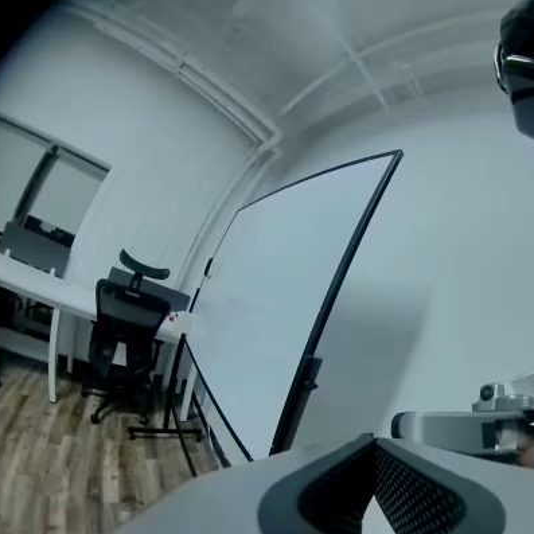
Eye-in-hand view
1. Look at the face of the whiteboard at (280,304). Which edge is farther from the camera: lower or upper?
Upper.
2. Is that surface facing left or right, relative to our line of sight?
Left.
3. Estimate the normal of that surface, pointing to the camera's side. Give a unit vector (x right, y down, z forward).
(-0.80, -0.45, -0.39)
